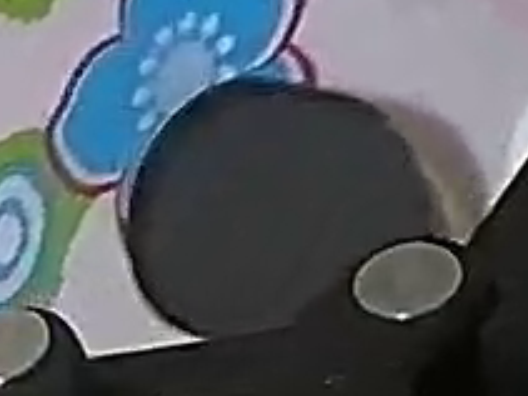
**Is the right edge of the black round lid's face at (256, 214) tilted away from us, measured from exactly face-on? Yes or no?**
No

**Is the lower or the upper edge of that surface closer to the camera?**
Lower

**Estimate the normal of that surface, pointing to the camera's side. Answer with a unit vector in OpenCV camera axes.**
(-0.60, -0.38, -0.71)

